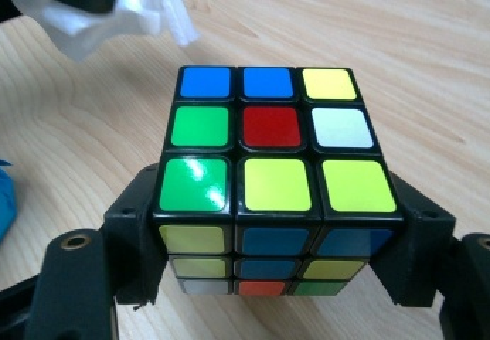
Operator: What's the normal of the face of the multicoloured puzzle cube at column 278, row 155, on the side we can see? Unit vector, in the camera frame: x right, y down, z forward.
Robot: x=0.02, y=-0.54, z=-0.84
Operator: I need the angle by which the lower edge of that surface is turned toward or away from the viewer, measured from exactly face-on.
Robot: 36 deg toward
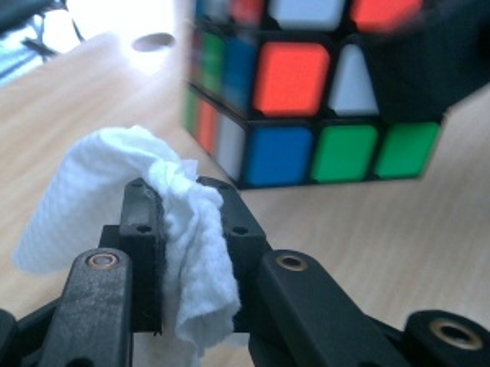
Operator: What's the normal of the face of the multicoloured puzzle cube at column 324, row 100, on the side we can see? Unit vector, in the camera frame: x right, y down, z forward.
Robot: x=0.35, y=0.45, z=-0.82
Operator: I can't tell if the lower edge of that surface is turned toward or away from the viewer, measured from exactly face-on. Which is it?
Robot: away
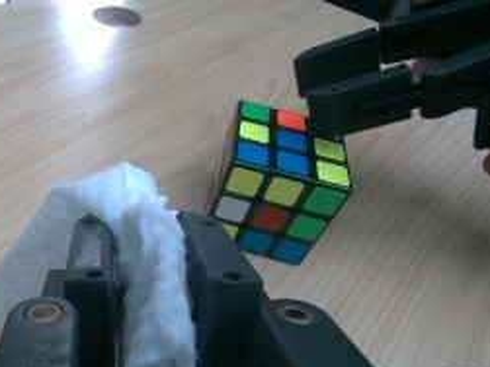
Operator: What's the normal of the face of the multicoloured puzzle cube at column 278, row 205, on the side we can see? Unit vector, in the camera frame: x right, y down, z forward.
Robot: x=-0.01, y=0.62, z=-0.78
